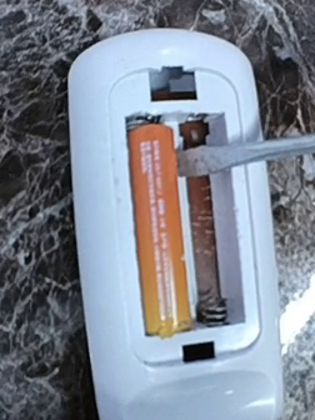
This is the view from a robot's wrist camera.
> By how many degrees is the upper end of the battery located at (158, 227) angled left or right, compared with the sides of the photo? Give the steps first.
Ends: upper (151, 118); lower (167, 337)
Result: 4 degrees left.
